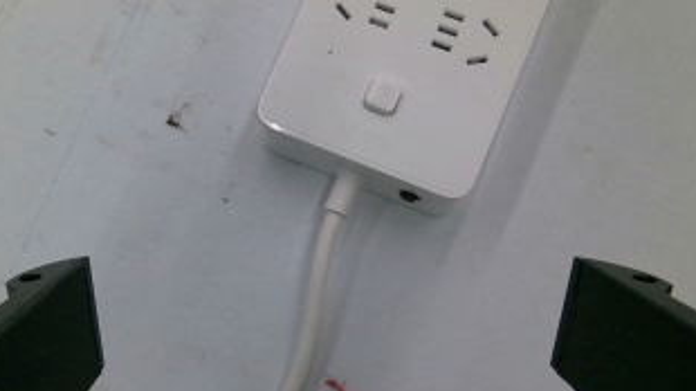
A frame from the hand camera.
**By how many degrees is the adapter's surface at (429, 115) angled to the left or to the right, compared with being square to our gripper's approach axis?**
left by 4°

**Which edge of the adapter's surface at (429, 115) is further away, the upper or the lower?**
upper

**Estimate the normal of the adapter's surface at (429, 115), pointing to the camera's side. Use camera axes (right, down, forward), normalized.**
[0.07, -0.25, -0.97]

